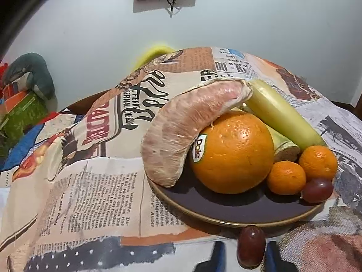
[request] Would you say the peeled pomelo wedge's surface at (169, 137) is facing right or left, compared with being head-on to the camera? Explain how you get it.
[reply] Normal (right, down, forward): x=-0.32, y=-0.07, z=-0.94
Result: Left.
